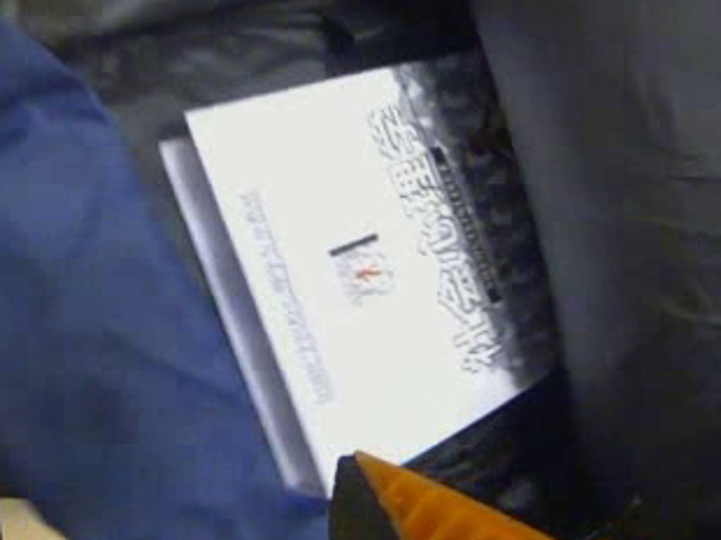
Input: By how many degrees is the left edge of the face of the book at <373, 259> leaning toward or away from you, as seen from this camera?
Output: 33 degrees toward.
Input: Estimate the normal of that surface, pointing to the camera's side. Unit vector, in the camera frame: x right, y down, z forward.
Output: [0.53, -0.06, -0.84]
